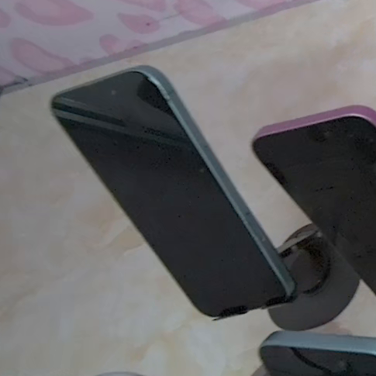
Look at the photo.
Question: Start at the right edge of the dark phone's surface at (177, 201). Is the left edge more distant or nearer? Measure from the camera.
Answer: more distant

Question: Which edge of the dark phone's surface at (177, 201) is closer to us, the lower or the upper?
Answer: upper

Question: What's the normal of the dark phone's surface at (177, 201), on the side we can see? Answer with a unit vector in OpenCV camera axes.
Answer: x=-0.58, y=0.46, z=-0.67

